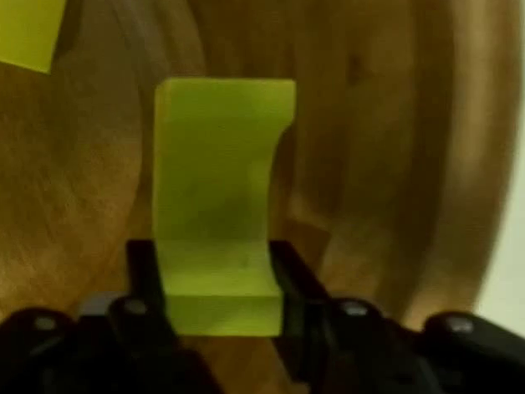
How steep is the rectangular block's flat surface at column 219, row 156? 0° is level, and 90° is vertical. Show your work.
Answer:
Normal (right, down, forward): [0.16, 0.16, -0.97]
Up: [0.52, 0.18, -0.84]
Result: 22°
